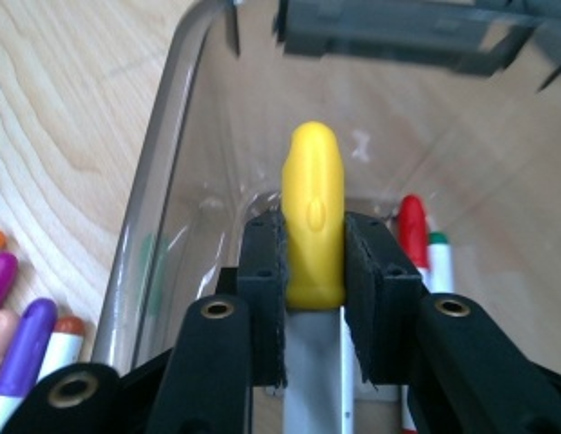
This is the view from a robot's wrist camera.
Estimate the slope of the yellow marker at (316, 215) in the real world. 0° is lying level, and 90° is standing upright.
5°

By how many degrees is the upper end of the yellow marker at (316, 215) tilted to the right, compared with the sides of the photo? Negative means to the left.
1

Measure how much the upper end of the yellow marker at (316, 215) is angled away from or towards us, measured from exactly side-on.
19° away from us

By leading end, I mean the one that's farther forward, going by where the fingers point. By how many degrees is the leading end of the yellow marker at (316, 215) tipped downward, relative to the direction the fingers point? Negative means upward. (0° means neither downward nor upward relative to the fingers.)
-55

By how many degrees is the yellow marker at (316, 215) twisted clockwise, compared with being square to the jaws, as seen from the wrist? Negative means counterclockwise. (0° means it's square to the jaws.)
3

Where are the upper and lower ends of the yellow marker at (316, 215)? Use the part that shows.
(318, 121) and (314, 308)

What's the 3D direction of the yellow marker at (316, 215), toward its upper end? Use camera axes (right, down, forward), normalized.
(0.05, -0.95, 0.30)

